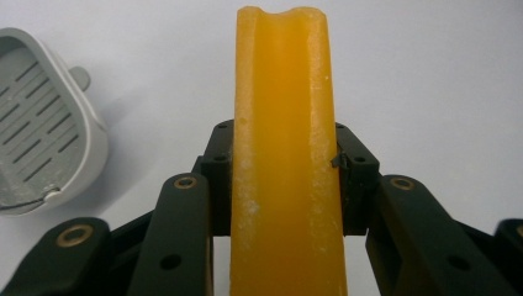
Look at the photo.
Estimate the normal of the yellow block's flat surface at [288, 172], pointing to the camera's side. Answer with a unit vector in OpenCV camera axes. (0.04, -0.26, -0.96)
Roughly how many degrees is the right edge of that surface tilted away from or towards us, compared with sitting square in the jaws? Away by 2°
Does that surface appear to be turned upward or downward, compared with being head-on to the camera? Up
